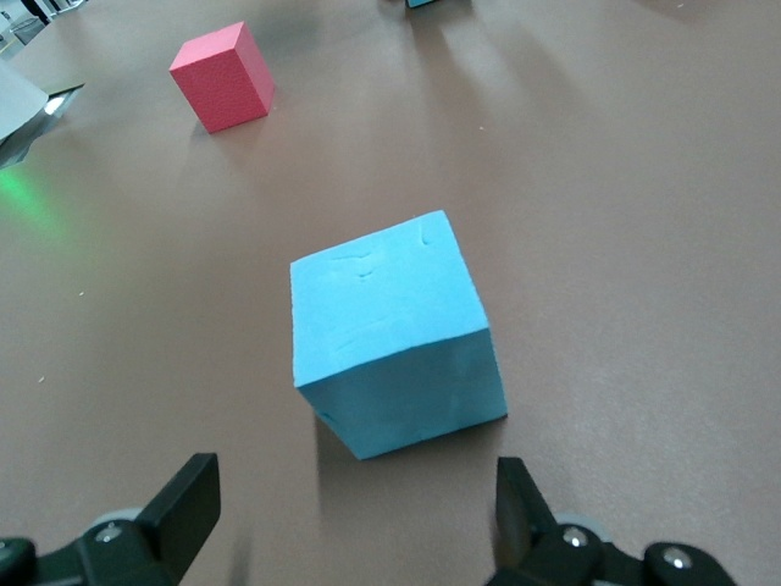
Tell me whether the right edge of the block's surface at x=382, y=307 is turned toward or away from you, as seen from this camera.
toward me

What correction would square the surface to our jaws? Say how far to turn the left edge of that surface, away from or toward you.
turn it 16 deg toward me

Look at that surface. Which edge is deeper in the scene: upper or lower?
the upper edge

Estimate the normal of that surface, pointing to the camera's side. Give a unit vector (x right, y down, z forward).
(-0.28, -0.62, -0.73)

